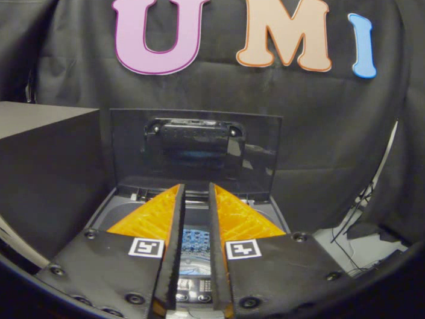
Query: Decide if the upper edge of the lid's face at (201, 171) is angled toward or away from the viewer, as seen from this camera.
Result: Toward.
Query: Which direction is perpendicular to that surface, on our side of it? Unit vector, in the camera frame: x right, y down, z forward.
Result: [0.03, 0.43, -0.90]
